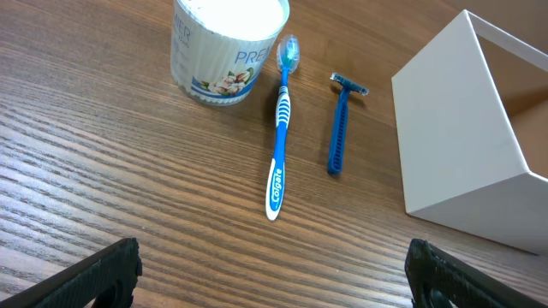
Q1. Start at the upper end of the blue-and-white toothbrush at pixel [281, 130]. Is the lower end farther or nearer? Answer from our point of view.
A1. Nearer.

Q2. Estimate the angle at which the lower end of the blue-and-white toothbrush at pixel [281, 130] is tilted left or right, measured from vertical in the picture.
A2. 5° left.

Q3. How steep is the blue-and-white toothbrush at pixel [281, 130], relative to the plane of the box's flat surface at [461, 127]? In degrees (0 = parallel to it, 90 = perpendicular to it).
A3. 3°.

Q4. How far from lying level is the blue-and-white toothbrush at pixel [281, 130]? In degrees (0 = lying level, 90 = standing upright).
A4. 1°.

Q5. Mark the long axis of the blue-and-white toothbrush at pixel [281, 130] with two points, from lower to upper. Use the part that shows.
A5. [272, 220] and [290, 35]

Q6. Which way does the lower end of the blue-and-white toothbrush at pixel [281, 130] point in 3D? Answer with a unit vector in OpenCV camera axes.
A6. [-0.09, 0.87, -0.49]

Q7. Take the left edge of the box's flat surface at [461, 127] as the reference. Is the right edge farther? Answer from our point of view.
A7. No.

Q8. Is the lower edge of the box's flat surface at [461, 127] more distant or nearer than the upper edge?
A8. Nearer.

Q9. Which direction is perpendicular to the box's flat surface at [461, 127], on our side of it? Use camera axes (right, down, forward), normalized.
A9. [-0.93, -0.29, -0.23]

